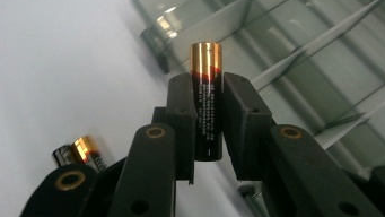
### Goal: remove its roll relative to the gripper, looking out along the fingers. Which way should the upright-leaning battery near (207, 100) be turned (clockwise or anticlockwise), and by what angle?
turn it clockwise by 3 deg

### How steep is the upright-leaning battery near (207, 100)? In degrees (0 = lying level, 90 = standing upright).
20 deg

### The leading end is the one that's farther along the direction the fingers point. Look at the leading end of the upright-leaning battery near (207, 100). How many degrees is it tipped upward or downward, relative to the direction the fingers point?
up by 74 deg

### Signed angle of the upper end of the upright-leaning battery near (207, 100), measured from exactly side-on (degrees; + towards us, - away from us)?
6

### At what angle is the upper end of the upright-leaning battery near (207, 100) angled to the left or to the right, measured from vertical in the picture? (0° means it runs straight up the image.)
left by 2 deg

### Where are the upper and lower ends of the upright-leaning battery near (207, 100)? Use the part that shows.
(205, 42) and (210, 161)

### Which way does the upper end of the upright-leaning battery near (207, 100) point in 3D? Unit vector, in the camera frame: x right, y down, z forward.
(-0.04, -0.99, -0.13)

